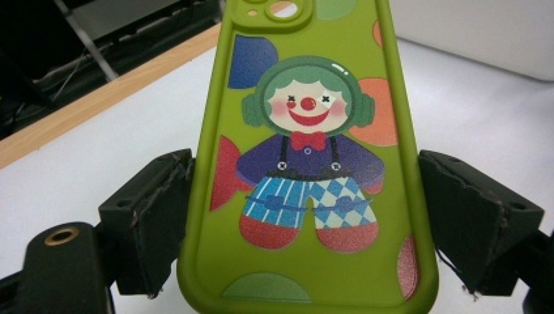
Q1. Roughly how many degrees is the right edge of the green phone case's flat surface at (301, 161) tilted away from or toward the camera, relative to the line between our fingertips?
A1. Toward by 2°

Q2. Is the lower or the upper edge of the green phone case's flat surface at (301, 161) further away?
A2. Upper

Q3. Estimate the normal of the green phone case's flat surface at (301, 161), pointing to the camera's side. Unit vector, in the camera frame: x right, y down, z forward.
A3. x=-0.03, y=-0.42, z=-0.91

